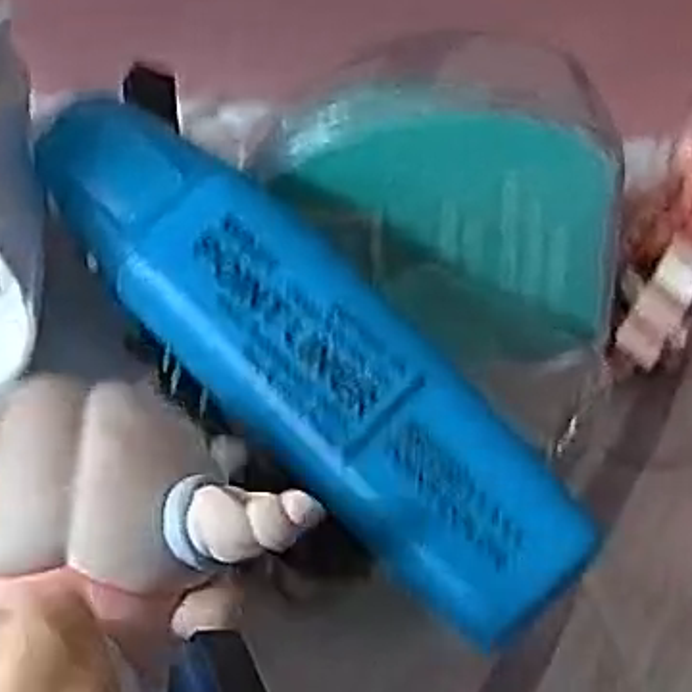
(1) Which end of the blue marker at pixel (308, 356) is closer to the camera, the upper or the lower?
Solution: lower
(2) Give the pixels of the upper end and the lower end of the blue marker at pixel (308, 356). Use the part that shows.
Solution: (60, 112) and (544, 608)
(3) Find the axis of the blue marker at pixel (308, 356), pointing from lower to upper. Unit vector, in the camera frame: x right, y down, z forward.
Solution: (-0.67, -0.66, 0.35)
